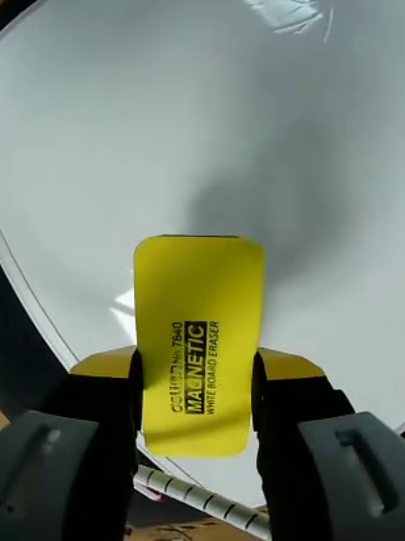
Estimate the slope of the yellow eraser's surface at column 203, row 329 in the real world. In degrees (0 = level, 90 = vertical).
9 degrees
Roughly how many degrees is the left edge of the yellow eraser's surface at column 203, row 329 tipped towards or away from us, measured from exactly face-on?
Away by 1 degree
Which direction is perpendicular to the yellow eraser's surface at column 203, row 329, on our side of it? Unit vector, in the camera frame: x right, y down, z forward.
x=-0.01, y=0.05, z=-1.00
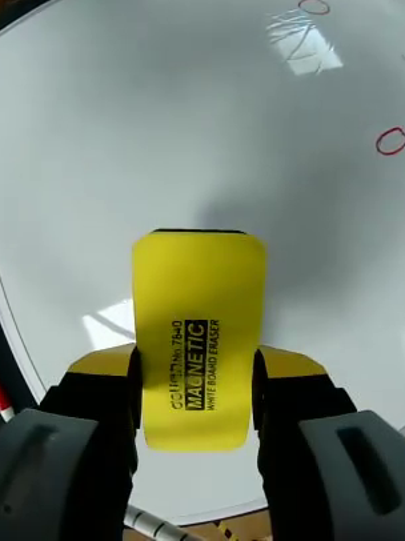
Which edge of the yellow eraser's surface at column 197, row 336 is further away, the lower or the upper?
Lower
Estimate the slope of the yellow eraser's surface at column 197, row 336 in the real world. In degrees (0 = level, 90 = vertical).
7 degrees
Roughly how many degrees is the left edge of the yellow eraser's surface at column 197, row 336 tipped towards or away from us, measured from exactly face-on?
Towards by 3 degrees
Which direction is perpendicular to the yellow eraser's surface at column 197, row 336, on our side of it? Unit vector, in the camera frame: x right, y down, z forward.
x=0.06, y=0.14, z=-0.99
